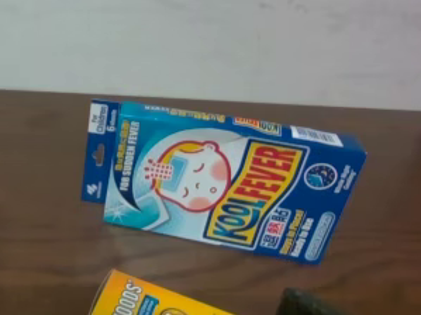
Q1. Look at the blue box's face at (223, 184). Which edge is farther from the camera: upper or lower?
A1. Lower

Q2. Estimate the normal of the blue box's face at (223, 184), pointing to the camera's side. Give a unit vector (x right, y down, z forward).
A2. (0.05, 0.45, -0.89)

